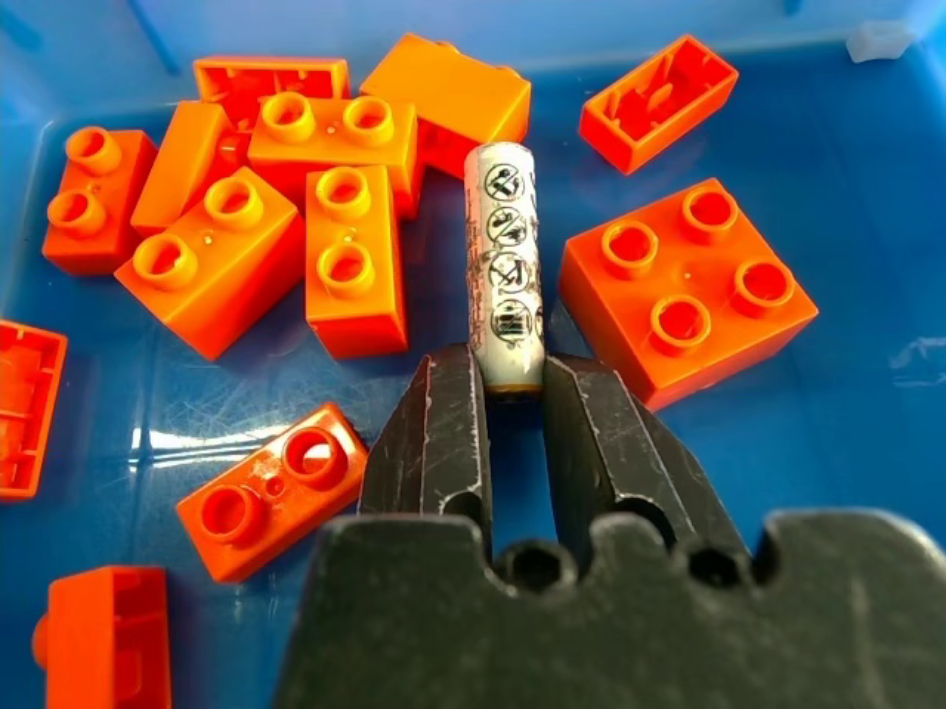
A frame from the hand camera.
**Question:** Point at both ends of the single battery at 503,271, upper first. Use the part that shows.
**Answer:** 495,143 and 510,393

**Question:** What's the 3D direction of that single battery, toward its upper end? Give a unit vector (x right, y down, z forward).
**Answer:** [-0.04, -0.95, 0.31]

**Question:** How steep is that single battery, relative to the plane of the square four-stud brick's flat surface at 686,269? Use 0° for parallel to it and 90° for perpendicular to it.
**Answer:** 8°

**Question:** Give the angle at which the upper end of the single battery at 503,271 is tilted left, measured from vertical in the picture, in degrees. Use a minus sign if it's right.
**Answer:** 3

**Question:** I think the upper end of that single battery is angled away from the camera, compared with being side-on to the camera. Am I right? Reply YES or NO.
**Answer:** YES

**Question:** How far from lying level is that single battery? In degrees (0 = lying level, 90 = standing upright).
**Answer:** 4°

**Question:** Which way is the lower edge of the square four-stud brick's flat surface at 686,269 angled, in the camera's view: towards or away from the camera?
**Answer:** towards

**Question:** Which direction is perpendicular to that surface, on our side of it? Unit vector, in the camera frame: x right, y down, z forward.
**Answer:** [0.02, -0.44, -0.90]

